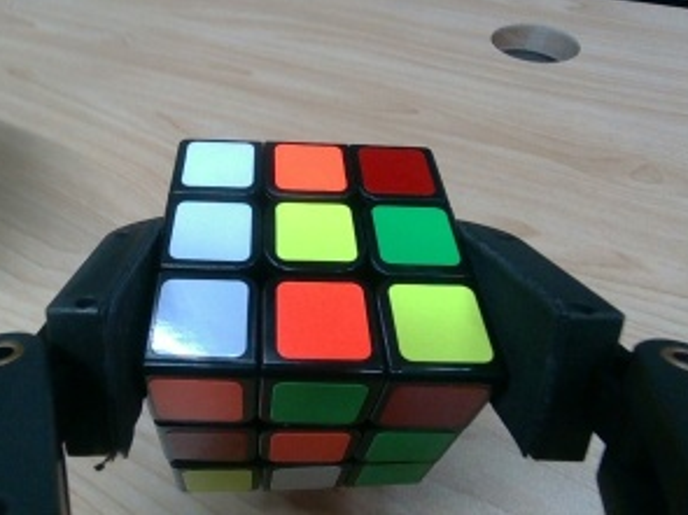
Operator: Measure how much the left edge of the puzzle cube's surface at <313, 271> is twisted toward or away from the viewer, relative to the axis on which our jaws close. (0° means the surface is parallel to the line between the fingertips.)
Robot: 2° toward
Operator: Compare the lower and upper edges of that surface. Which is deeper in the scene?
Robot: upper
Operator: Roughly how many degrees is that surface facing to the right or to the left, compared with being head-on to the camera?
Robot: 9° right
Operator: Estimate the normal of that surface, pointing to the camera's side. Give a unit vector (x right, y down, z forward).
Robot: x=0.17, y=-0.61, z=-0.77
